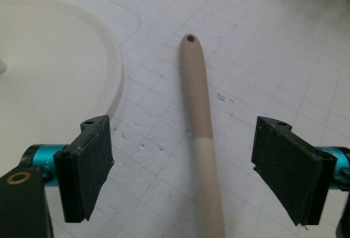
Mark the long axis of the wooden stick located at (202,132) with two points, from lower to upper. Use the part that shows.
(216,237) and (188,34)
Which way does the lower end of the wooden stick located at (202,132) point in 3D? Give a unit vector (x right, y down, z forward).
(0.07, 0.89, -0.44)
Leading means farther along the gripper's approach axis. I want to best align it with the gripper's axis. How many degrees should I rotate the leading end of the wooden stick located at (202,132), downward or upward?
turn it 46 degrees downward
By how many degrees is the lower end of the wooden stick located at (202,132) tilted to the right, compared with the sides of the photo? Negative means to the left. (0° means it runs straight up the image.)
8
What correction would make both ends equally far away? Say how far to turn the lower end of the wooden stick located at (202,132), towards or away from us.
turn it 27 degrees away from us
